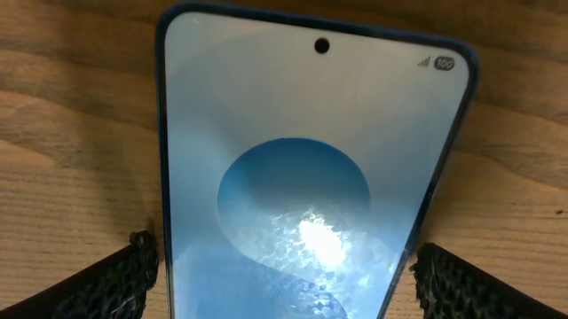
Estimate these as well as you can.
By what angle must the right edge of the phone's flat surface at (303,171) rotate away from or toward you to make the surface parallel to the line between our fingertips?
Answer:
turn it 1° toward me
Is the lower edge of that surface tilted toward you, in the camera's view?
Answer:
no
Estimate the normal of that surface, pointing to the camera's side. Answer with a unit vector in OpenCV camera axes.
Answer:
x=0.00, y=0.38, z=-0.92
